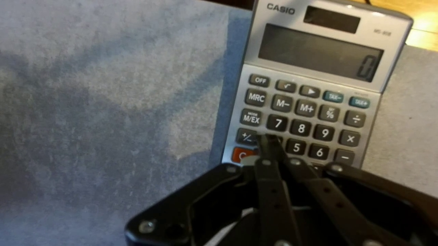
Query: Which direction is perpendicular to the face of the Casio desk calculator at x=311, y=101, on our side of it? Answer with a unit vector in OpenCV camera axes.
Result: (0.02, 0.11, -0.99)
